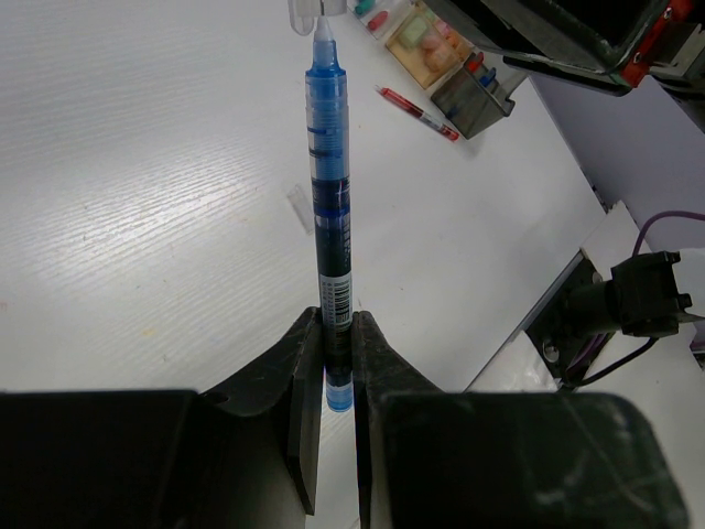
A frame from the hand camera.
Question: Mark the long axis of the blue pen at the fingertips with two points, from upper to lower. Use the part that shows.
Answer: (322, 17) and (340, 411)

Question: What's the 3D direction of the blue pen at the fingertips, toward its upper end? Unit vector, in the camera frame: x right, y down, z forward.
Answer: [-0.02, -0.88, -0.48]

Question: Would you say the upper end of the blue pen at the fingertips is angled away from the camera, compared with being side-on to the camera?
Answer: No

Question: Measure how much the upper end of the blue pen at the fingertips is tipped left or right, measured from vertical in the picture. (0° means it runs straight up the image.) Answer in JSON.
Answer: {"direction": "left", "degrees": 3}

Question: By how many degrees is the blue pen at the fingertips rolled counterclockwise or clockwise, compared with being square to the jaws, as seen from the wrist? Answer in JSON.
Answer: {"direction": "none", "degrees": 0}

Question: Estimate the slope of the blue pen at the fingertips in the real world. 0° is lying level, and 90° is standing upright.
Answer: 38°

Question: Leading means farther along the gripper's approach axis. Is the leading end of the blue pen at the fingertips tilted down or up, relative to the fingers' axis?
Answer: Up

